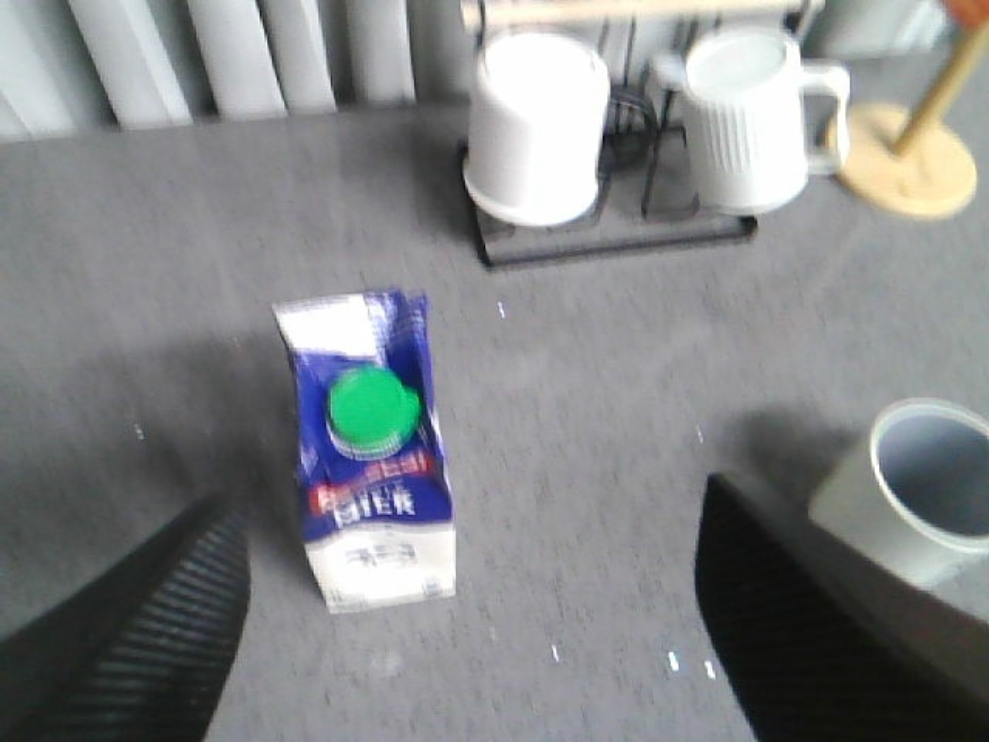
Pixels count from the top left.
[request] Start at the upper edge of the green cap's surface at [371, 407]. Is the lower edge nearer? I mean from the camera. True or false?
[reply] True
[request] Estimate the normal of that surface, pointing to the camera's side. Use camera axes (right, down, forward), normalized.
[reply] (0.05, -0.41, -0.91)
